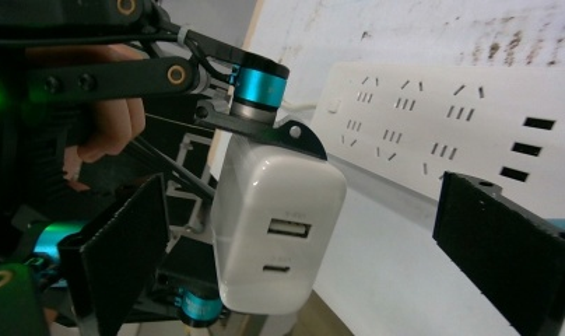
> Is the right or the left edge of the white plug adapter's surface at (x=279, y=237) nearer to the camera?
the left edge
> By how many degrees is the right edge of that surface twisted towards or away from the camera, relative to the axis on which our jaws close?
away from the camera by 10°
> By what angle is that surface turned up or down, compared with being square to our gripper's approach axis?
down by 1°
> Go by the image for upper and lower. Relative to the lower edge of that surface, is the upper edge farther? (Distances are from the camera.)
no
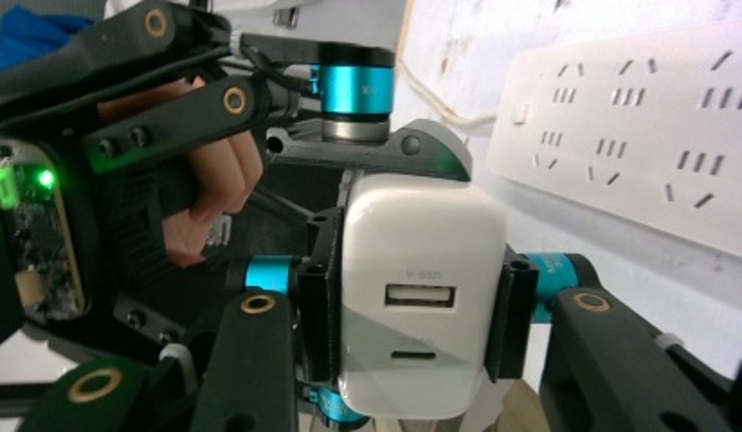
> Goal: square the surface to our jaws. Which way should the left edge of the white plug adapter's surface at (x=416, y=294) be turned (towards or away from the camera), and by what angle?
turn it towards the camera by 4°
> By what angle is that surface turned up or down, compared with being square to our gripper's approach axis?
down by 4°
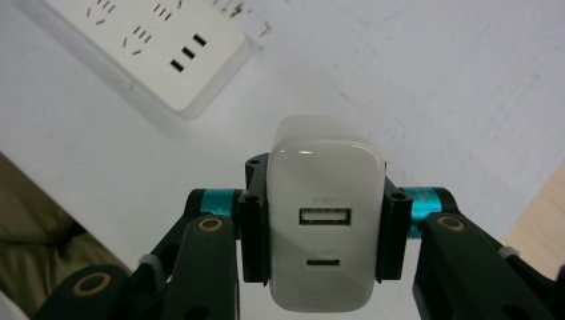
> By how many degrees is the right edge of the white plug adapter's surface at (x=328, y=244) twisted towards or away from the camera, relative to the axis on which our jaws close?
towards the camera by 2°
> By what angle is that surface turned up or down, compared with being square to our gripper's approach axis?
up by 4°
